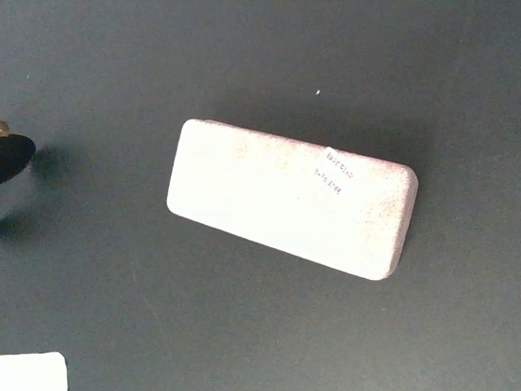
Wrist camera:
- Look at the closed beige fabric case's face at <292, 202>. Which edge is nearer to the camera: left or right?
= the right edge
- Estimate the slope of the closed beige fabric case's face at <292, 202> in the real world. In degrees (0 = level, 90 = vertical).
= 1°
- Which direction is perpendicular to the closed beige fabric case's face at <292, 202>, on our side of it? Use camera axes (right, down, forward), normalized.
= (-0.53, -0.02, -0.85)
